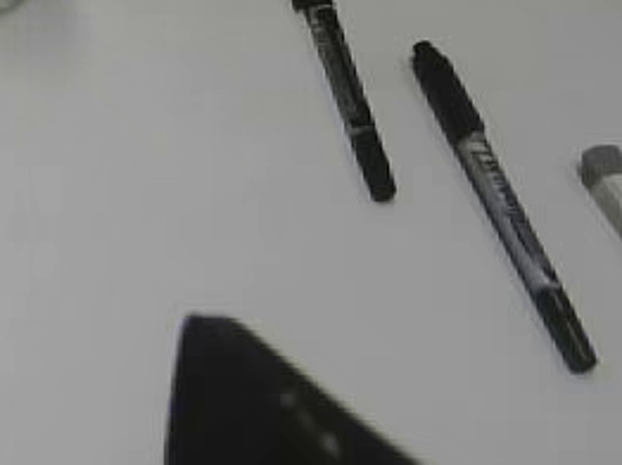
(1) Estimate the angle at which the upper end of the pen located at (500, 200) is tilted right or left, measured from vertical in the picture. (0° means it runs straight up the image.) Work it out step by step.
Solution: Ends: upper (420, 42); lower (585, 371)
Result: 27° left
